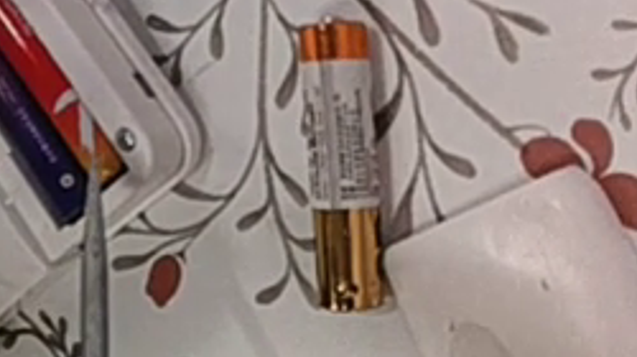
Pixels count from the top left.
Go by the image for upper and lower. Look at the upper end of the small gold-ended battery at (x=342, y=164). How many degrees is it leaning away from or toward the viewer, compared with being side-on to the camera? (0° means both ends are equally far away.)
5° toward

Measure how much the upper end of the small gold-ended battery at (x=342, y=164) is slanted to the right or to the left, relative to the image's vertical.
5° left

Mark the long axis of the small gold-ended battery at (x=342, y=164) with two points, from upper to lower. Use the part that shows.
(x=328, y=19) and (x=352, y=310)

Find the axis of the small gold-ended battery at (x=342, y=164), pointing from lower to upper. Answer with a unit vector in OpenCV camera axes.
(-0.07, -0.99, -0.10)

